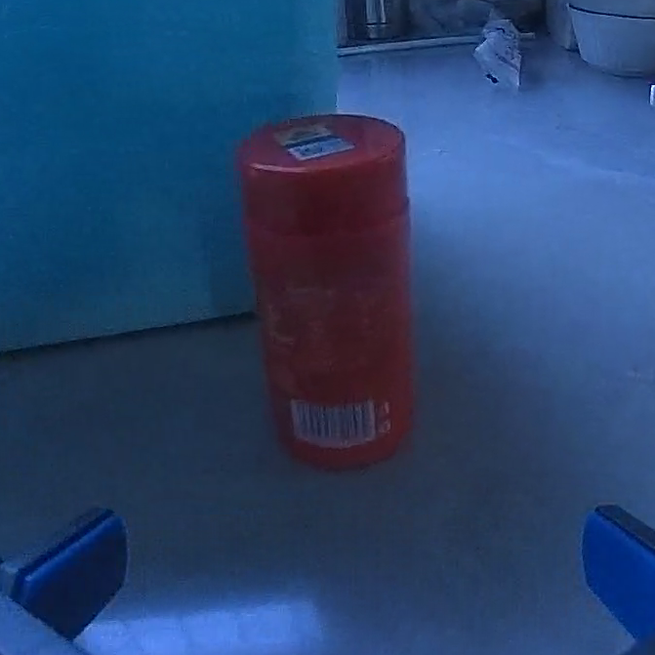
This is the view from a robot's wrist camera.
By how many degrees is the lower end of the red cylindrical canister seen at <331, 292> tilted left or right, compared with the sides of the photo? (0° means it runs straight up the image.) 4° right
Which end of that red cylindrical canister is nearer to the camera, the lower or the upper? the upper end
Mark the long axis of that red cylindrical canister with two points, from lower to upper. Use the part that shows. <343, 469> and <319, 114>
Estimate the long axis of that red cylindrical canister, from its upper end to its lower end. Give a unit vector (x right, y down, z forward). [0.06, 0.84, 0.53]
